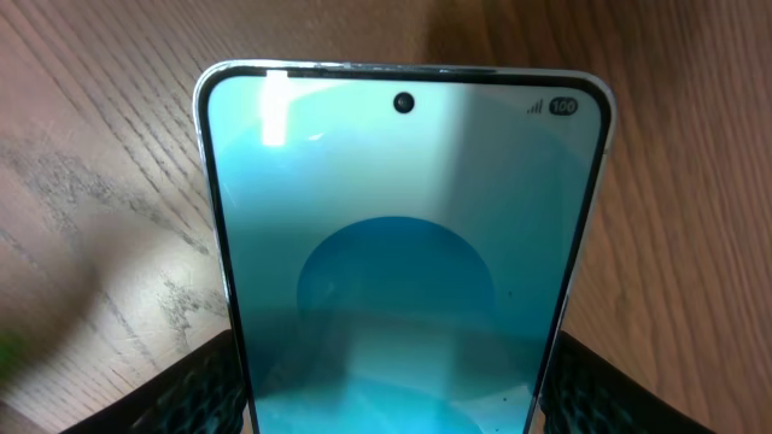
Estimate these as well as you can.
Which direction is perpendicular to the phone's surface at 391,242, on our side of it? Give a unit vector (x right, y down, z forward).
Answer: x=-0.04, y=0.39, z=-0.92
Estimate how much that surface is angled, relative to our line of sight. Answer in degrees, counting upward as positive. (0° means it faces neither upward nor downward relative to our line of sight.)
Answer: -26
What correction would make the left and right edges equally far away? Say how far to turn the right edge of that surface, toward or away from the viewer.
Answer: turn it away from the viewer by 2 degrees
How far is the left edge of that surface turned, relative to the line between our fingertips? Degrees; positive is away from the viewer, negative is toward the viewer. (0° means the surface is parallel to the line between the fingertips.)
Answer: 2
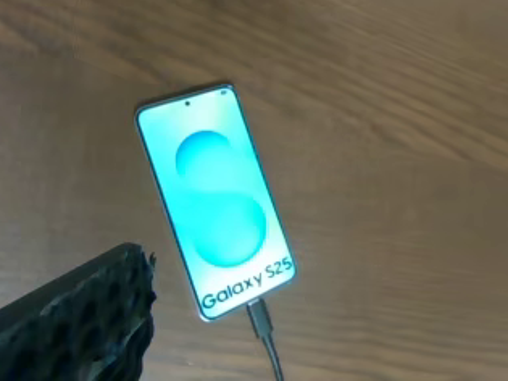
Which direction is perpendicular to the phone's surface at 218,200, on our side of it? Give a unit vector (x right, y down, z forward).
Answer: x=0.27, y=-0.04, z=-0.96
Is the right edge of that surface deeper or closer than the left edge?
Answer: deeper
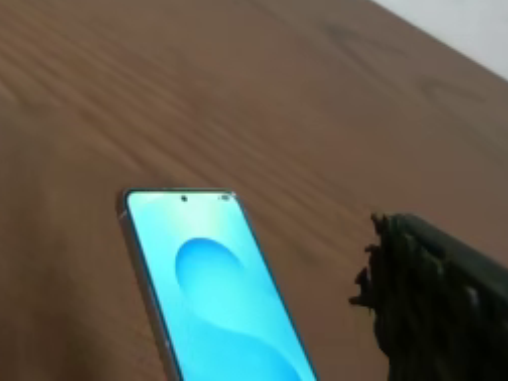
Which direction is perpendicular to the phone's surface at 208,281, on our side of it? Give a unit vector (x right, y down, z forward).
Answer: x=0.56, y=-0.54, z=-0.63
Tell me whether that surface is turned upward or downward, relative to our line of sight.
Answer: up
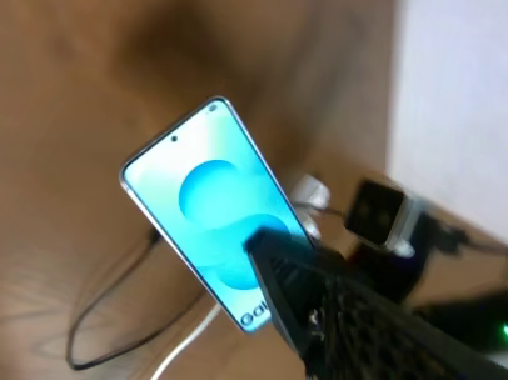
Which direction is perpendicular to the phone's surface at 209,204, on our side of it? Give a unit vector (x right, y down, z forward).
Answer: x=0.47, y=0.35, z=-0.81
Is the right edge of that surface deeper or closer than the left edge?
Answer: deeper
